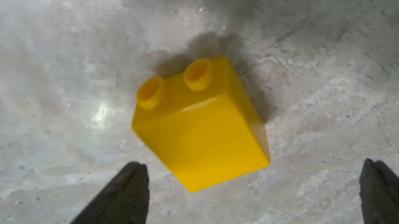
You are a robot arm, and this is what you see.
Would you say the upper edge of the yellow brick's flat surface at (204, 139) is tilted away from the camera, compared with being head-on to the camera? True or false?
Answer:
False
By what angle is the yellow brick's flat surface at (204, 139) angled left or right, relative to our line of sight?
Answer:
3° right
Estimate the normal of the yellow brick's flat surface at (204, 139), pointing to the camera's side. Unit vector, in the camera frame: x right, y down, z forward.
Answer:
[0.02, 0.75, -0.66]
